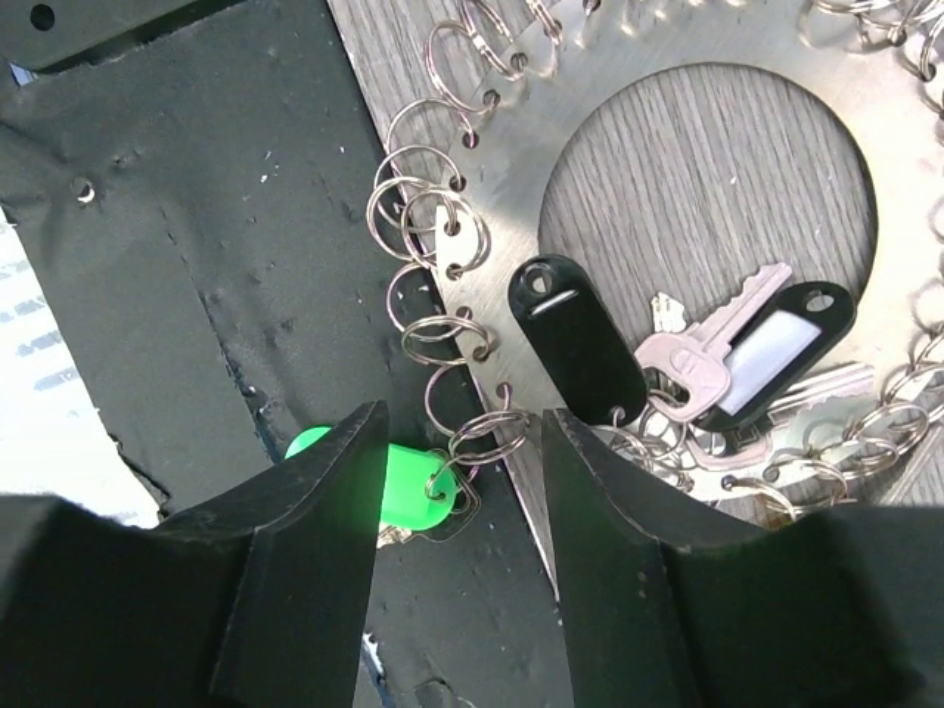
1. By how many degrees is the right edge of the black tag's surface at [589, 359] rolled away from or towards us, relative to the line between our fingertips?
7° towards us
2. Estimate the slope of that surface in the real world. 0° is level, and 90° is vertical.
8°
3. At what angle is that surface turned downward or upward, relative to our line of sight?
16° downward
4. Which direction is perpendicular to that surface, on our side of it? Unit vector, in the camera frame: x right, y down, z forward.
[-0.13, 0.26, -0.96]
